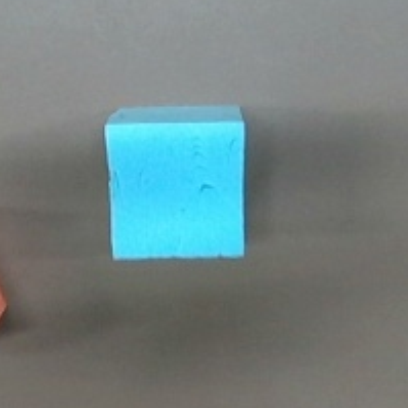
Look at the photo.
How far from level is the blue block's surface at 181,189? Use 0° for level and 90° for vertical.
4 degrees.
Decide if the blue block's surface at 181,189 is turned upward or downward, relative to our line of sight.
Down.
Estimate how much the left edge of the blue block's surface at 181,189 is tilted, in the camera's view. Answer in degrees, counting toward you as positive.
3
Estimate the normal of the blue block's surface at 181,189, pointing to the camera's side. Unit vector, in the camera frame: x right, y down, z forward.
(0.09, 0.21, -0.97)
